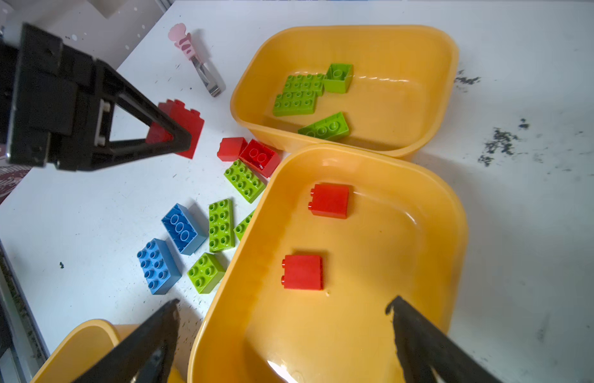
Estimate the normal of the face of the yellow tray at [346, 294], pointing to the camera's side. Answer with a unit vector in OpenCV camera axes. x=-0.25, y=-0.36, z=-0.90
